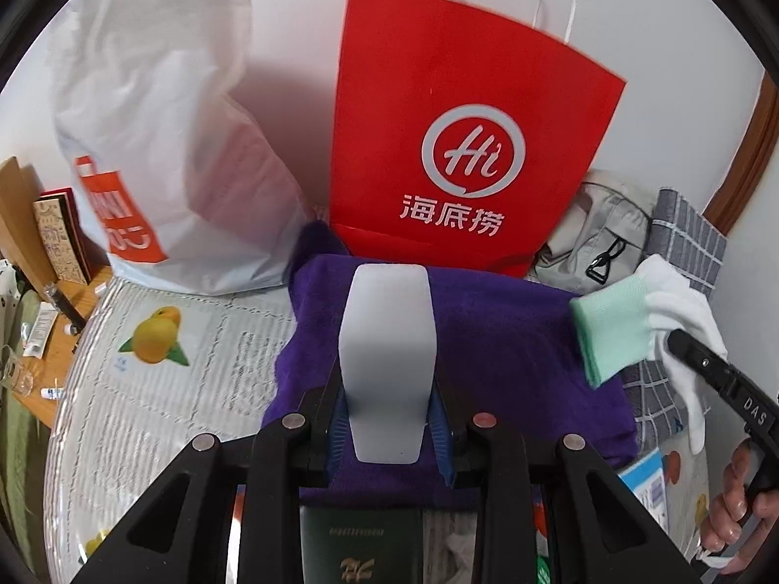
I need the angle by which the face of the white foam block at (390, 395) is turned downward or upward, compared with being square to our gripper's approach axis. downward by 13 degrees
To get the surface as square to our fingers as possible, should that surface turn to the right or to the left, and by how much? turn it to the left by 1 degree
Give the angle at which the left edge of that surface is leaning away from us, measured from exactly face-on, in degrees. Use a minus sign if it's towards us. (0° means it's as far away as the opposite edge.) -2
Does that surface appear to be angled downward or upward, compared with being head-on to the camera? downward
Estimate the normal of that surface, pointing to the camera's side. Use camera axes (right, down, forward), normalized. (0.02, 0.49, -0.87)
